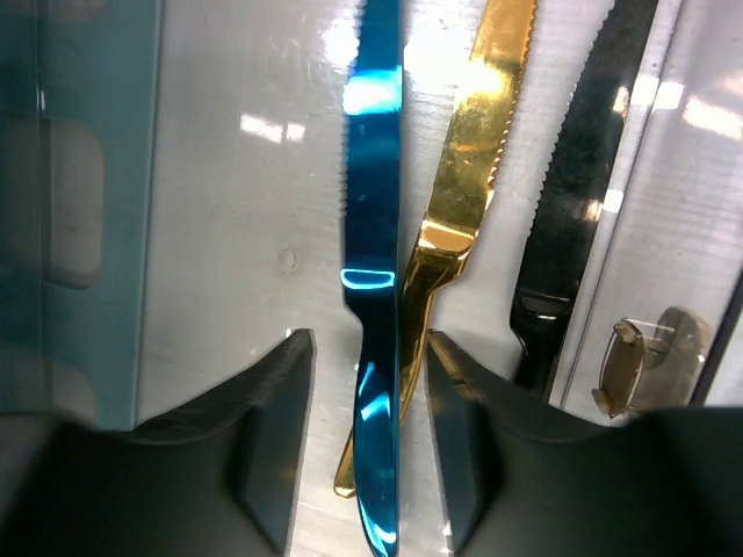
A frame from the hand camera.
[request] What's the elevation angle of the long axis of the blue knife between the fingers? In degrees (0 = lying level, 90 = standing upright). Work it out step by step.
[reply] Ends: lower (379, 556); upper (366, 0)
Axis, upper to lower (right, down, forward): [0.02, 0.99, 0.10]
Up: [-0.22, 0.21, -0.95]
Result: 6°
